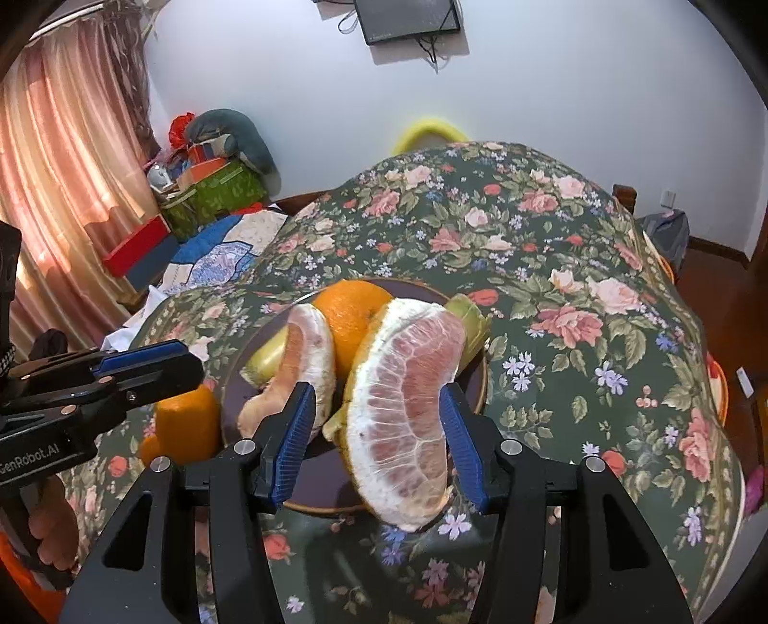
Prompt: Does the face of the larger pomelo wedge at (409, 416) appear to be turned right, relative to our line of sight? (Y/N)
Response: Y

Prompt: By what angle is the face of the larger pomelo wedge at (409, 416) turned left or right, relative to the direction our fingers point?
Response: right by 18°

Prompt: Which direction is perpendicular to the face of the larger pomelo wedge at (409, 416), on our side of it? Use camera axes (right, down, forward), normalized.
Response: [0.29, -0.35, -0.89]

